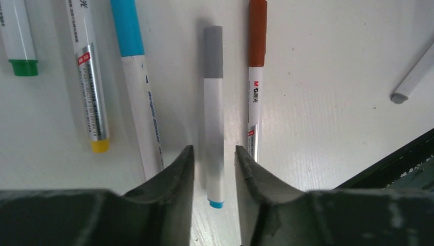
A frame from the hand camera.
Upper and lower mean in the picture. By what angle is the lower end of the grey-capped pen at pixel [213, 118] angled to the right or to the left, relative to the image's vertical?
to the right by 1 deg
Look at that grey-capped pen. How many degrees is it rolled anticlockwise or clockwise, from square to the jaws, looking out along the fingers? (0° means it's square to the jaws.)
anticlockwise by 1 deg
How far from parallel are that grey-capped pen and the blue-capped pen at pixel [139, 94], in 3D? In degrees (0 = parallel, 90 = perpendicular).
8 deg
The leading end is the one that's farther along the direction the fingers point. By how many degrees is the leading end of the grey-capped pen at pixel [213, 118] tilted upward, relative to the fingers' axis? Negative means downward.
53
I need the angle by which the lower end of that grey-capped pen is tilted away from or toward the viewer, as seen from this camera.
away from the viewer by 14 deg
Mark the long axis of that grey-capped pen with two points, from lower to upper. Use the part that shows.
[215, 208] and [211, 25]
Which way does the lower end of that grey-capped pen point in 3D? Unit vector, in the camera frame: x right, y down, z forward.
x=0.02, y=0.97, z=0.22
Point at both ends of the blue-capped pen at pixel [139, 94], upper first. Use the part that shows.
[123, 0] and [154, 178]
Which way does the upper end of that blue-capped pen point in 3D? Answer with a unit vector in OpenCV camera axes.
x=-0.05, y=-0.93, z=-0.35
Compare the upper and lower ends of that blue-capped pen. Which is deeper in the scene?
the lower end
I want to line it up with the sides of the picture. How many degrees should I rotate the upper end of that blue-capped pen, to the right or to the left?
turn it to the right by 10 deg
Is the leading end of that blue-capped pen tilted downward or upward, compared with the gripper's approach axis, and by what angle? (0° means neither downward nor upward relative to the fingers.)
upward by 60 deg
